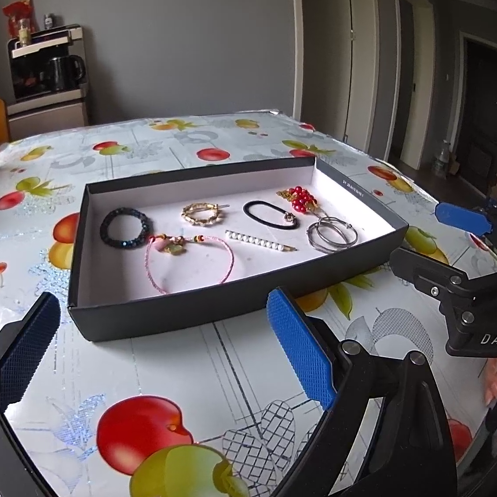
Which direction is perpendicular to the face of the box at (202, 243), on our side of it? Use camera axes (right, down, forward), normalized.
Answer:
x=0.12, y=-0.75, z=-0.65
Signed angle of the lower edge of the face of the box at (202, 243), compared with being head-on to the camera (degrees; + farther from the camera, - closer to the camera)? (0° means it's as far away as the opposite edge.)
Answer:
-49
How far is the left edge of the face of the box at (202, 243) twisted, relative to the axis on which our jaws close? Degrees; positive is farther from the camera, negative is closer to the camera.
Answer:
5
